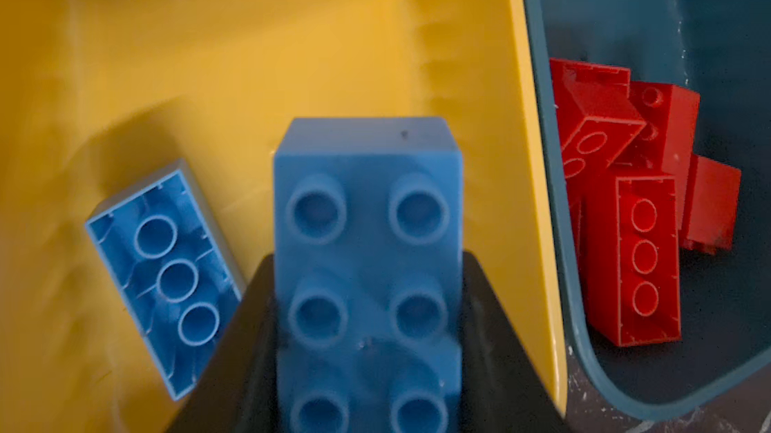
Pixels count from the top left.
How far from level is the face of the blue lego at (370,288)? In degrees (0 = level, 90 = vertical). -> 23 degrees
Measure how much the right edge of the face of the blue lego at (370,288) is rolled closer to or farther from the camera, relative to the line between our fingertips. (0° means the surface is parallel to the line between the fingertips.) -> Closer by 2 degrees
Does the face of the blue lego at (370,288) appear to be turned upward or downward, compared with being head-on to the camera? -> Down
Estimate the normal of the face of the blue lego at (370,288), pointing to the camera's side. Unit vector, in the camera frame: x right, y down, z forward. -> (0.01, 0.42, -0.91)
